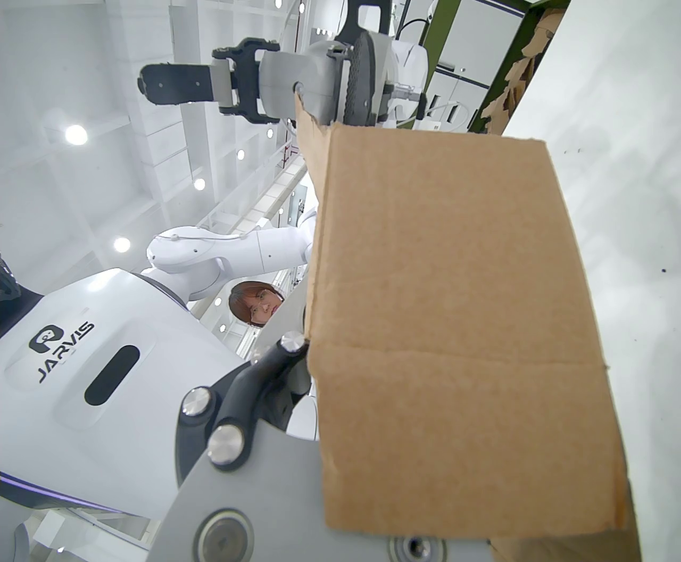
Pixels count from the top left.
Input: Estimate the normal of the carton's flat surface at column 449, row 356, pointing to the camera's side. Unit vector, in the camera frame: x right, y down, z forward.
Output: (0.01, -0.37, -0.93)
